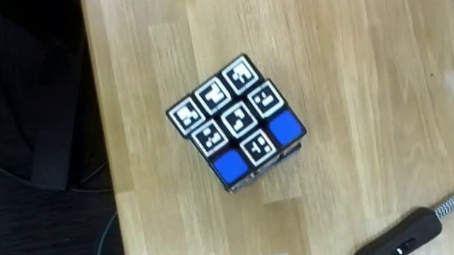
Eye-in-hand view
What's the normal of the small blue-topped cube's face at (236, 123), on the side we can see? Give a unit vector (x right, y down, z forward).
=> x=-0.10, y=-0.14, z=-0.98
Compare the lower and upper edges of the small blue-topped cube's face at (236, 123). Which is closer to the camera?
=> lower
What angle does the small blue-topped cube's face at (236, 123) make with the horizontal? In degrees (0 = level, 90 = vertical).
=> 1°
